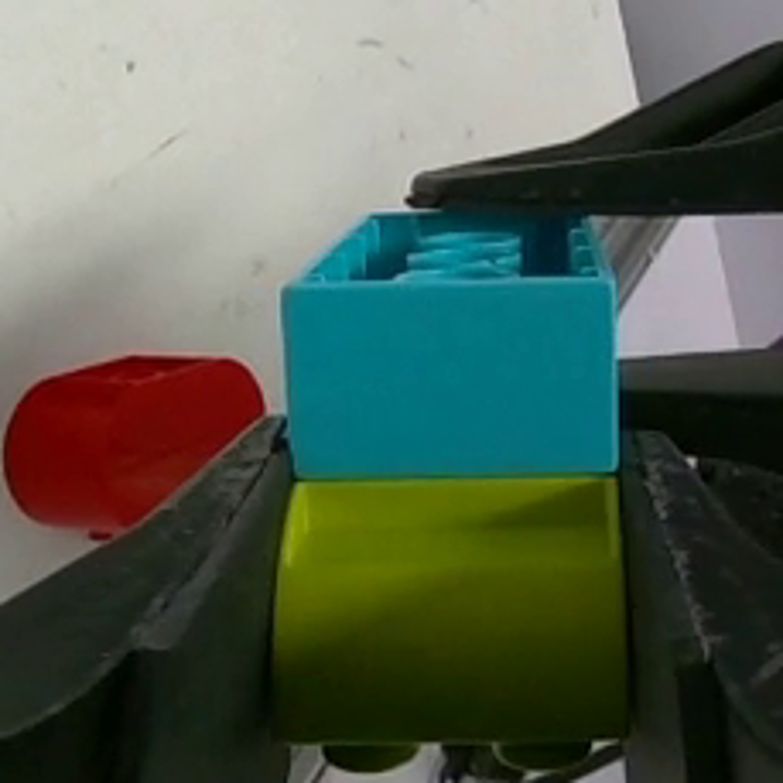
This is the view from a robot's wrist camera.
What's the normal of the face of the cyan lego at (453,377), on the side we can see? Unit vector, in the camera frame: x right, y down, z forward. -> x=-0.11, y=0.19, z=-0.98
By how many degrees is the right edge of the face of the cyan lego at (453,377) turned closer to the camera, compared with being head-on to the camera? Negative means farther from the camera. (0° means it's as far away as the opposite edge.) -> 4
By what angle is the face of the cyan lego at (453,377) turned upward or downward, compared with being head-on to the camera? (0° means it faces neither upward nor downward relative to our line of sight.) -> downward by 11 degrees
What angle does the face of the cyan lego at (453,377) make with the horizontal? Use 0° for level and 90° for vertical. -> 65 degrees
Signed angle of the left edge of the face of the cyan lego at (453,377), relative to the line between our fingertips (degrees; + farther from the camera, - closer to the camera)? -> 1
